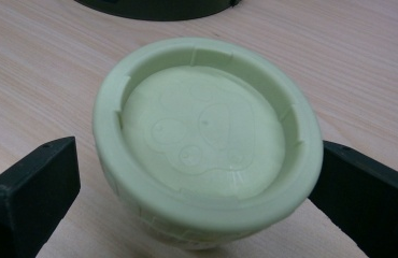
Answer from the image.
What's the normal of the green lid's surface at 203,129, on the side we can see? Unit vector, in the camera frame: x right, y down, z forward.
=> [0.21, -0.52, -0.83]
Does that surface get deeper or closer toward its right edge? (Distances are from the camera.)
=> Deeper.
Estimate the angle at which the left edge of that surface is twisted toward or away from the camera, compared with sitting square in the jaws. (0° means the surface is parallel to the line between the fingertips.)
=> Toward by 5 degrees.
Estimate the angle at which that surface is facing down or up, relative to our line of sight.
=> Up by 32 degrees.
